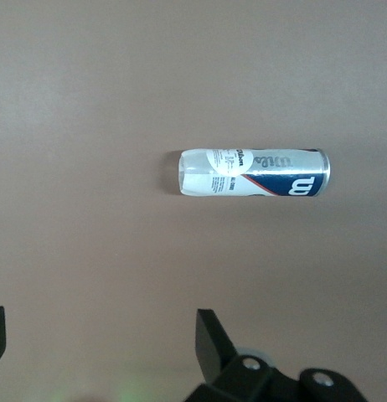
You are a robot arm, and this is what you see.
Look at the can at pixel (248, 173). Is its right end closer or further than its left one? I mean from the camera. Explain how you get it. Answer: Ends: right (329, 174); left (178, 172)
Axis, left to right (right, down, forward): (0.98, 0.01, 0.18)
Result: further
